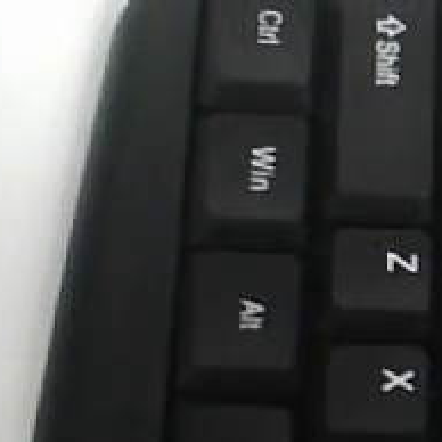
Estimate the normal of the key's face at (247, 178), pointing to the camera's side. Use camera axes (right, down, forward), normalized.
(-0.25, -0.51, -0.83)

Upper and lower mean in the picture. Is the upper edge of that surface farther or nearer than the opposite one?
Farther.

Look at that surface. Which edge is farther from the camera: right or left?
The left edge.

